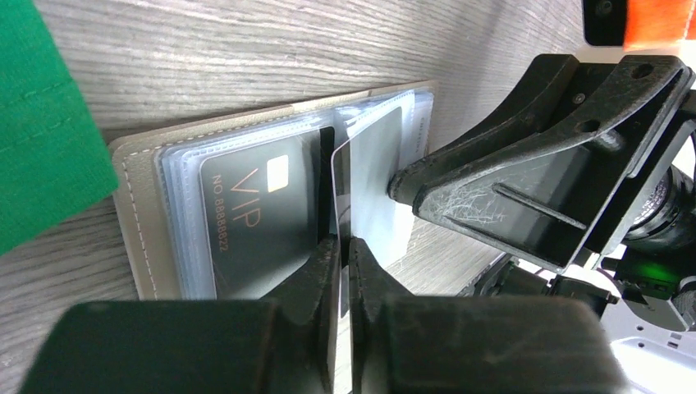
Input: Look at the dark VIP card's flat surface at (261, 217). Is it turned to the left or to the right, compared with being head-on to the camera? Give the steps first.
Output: Normal (right, down, forward): [0.74, 0.30, -0.60]
Result: Right.
